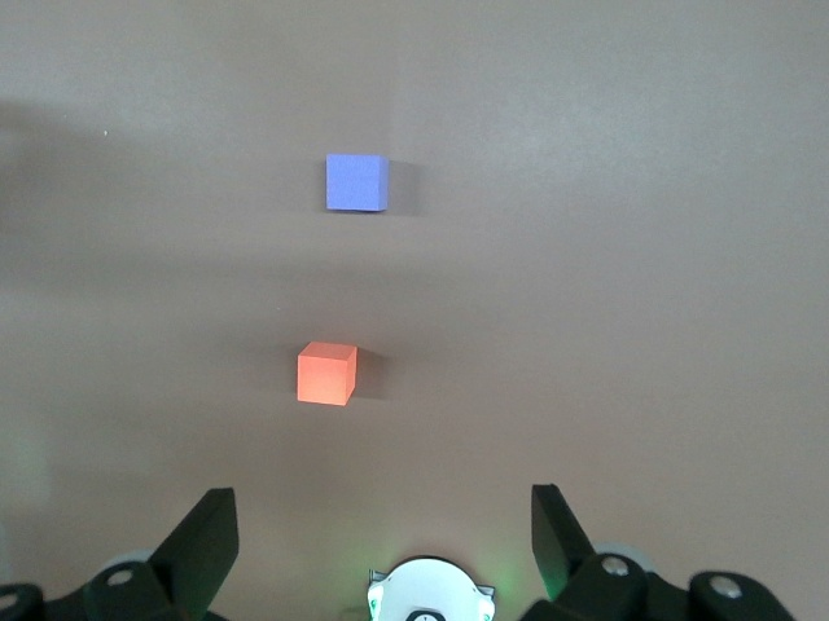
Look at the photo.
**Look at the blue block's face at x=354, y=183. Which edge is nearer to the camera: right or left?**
Right

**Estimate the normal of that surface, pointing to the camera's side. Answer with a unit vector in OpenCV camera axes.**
(-0.14, 0.24, -0.96)

